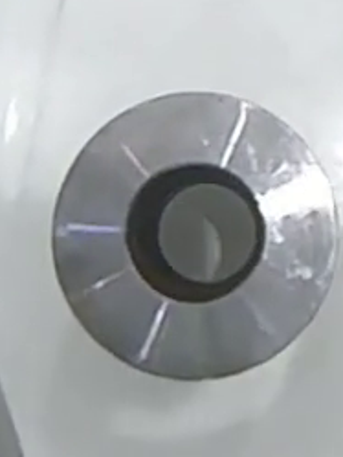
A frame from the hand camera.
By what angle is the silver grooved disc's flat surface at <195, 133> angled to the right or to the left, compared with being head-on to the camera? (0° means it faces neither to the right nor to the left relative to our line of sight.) left by 5°
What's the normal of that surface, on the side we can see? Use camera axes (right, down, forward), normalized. x=-0.12, y=-0.02, z=-0.99
